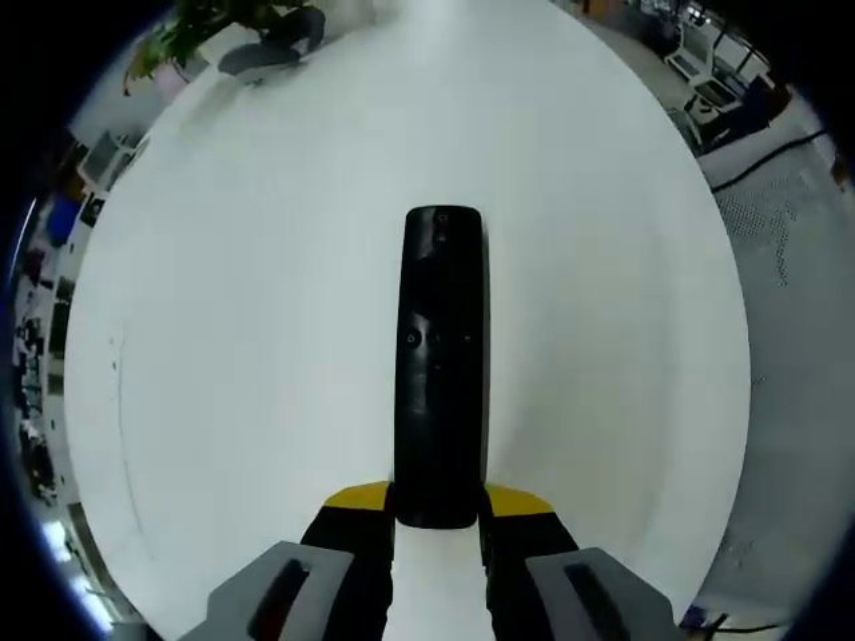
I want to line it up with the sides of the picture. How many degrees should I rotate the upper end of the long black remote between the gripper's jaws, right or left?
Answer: Turn it 3° left
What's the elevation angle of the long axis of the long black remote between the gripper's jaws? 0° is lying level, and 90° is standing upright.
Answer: 3°
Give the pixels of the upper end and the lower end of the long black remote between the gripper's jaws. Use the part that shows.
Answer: x=450, y=205 and x=431, y=528
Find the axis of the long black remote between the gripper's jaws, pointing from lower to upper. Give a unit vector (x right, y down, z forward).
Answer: (0.07, -0.97, 0.25)
